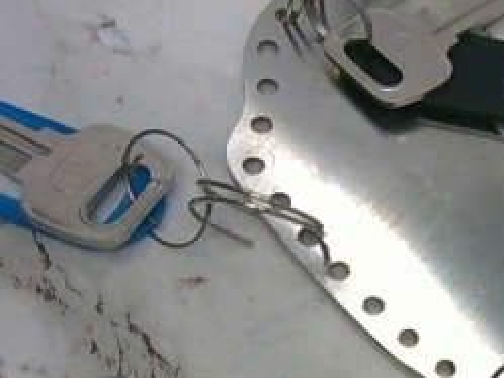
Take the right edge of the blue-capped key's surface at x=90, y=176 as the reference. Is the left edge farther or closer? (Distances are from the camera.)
farther
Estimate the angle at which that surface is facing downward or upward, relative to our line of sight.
up by 36°
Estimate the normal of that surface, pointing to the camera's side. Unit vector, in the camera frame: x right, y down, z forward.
x=-0.14, y=-0.57, z=-0.81
